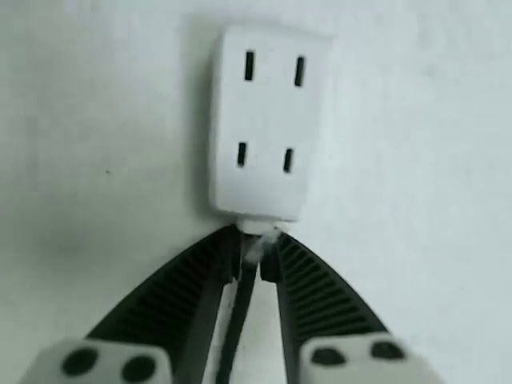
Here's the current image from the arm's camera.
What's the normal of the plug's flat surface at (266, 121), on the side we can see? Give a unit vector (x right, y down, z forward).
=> (0.02, 0.30, -0.95)
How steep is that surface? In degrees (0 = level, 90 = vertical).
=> 2°
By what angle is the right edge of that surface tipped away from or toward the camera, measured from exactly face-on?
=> 3° away from the camera
